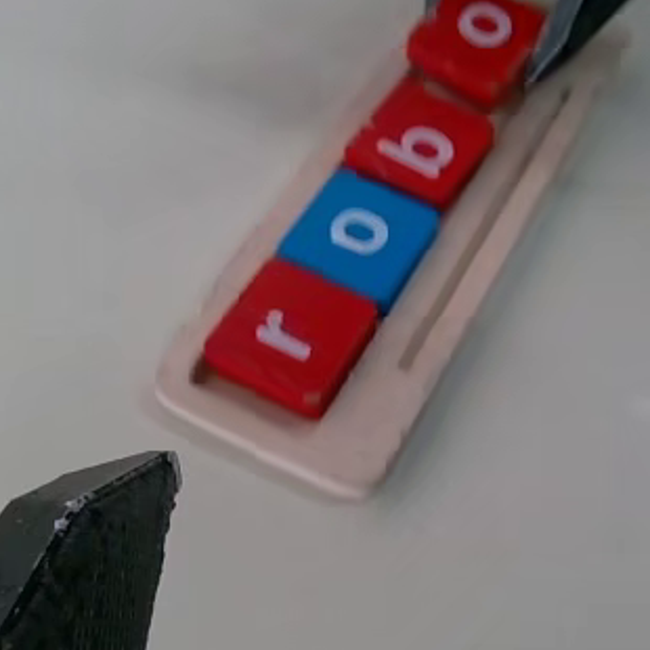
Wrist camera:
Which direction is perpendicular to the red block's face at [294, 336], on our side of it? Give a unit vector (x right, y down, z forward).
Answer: (-0.08, -0.53, -0.85)
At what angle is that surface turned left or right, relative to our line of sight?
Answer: Left by 8 degrees.
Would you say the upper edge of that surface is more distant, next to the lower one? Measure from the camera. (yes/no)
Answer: Yes.
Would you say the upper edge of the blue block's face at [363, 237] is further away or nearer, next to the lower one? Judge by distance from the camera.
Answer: Further away.
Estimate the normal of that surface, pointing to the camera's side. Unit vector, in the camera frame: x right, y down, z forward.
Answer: (-0.06, -0.51, -0.86)
